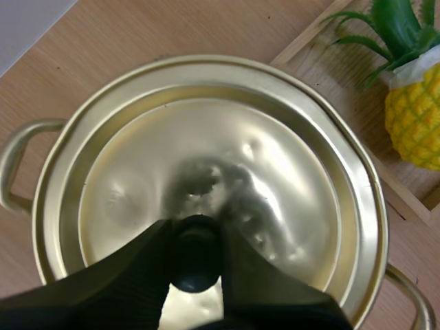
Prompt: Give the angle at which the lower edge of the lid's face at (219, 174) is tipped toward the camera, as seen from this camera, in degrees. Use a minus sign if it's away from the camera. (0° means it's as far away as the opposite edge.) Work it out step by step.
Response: Normal (right, down, forward): (-0.06, 0.06, -1.00)
Result: -6

